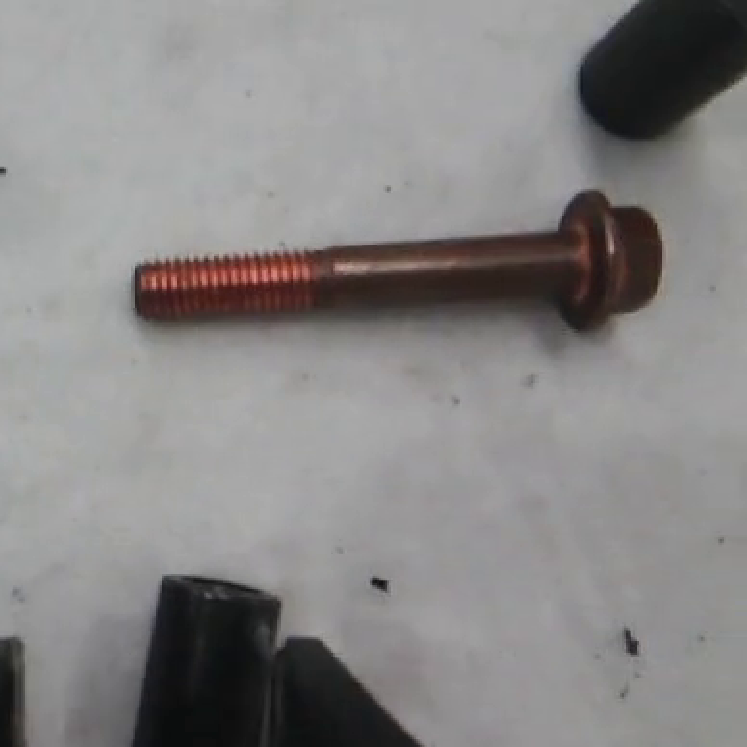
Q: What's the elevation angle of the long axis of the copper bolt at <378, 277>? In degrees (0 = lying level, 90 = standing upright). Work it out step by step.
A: Ends: right <663, 256>; left <133, 295>
Axis, left to right (right, down, forward): [0.98, -0.06, 0.19]
Up: [0.22, -0.08, -0.97]
Result: 2°
